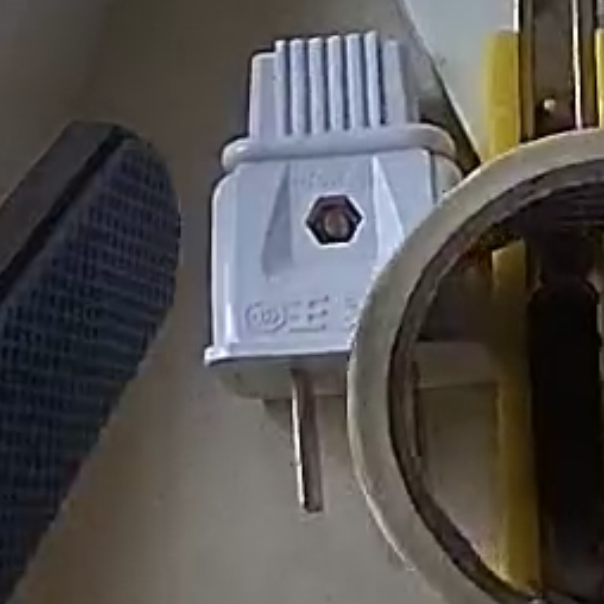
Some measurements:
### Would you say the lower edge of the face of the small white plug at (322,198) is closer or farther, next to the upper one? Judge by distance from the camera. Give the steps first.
Normal (right, down, forward): [-0.22, -0.33, -0.92]
Result: closer

